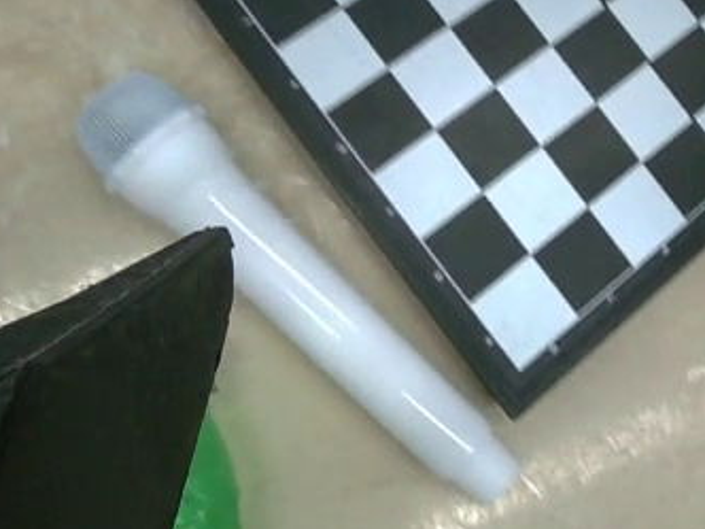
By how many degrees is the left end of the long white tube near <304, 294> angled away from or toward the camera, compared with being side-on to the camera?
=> 4 degrees toward the camera
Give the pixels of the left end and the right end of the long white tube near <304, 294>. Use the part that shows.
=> <102, 92> and <506, 492>
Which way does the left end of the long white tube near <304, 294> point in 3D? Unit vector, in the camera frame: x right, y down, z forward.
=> (-0.70, -0.71, -0.07)
